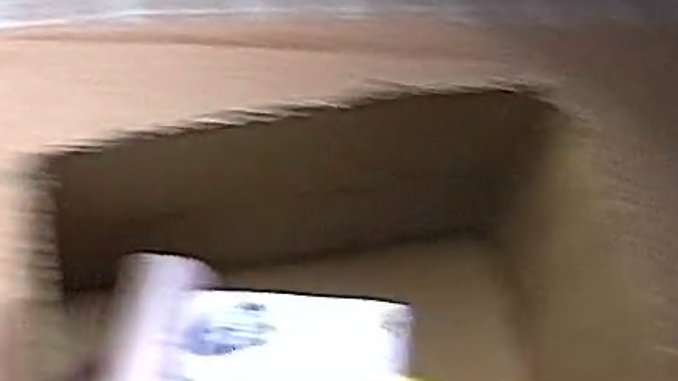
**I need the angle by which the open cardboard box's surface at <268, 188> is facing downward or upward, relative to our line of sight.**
downward by 52°

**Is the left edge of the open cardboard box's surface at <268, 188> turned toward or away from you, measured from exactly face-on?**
toward me

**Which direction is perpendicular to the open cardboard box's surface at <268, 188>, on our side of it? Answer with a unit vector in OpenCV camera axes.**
[0.37, 0.74, -0.56]

